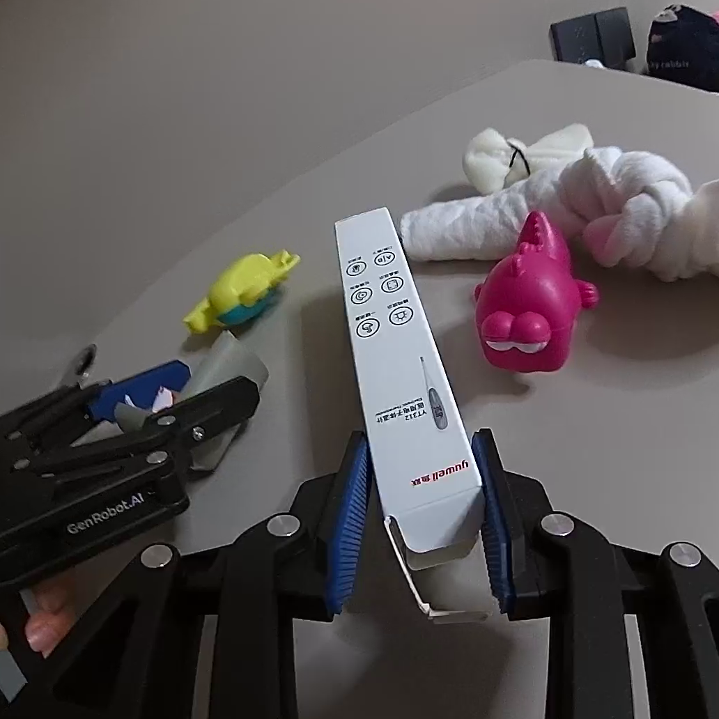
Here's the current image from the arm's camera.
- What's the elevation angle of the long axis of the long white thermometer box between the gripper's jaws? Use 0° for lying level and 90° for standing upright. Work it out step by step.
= Ends: lower 450,561; upper 361,212
Axis, upper to lower (right, down, forward): (0.12, 0.72, -0.68)
Up: (-0.41, -0.59, -0.70)
Result: 1°
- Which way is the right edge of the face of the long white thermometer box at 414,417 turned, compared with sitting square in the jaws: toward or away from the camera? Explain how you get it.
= Normal (right, down, forward): (-0.26, -0.65, -0.71)
Line between the fingertips: (0.99, 0.01, -0.14)
Result: Toward the camera
